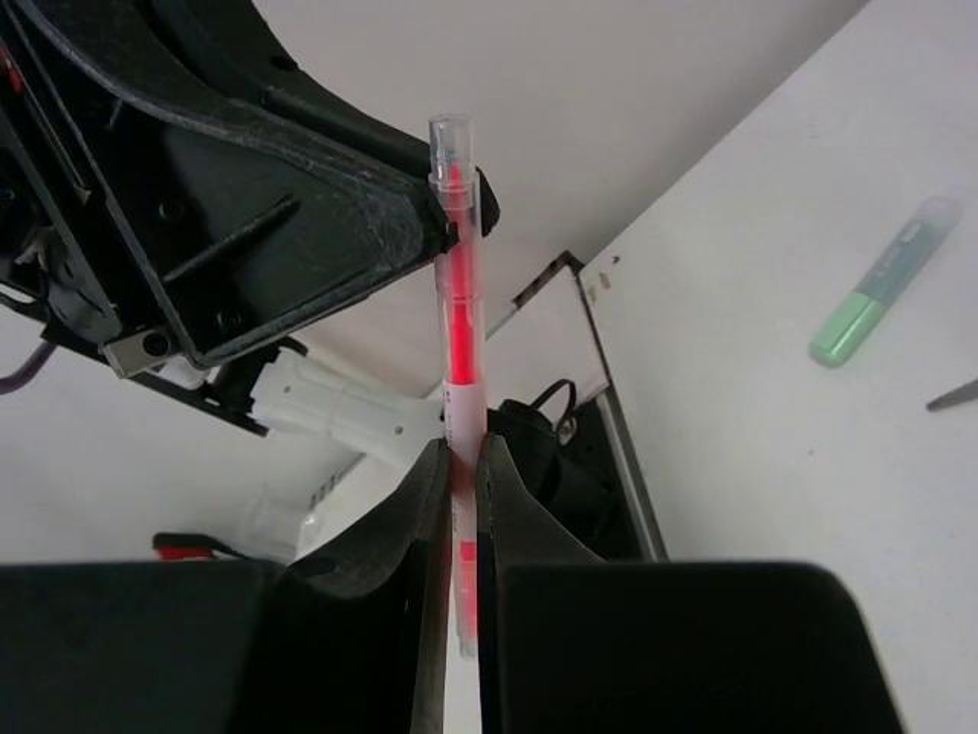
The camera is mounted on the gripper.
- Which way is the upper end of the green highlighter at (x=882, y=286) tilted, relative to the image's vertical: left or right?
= Right
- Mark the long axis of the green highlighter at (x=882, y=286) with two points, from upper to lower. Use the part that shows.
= (x=953, y=199) and (x=819, y=362)
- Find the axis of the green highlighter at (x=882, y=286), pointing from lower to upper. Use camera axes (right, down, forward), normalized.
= x=0.59, y=-0.80, z=-0.13
